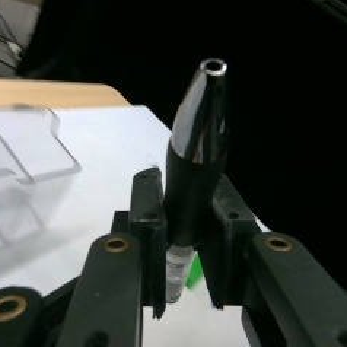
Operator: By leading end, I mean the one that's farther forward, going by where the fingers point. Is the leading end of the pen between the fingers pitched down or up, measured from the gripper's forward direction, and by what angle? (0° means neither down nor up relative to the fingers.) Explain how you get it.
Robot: Ends: lower [171, 303]; upper [213, 58]
Axis, upper to lower (right, down, forward): [-0.08, 0.74, 0.67]
Fingers: [-0.06, -0.32, 0.94]
Result: Down by 67°.
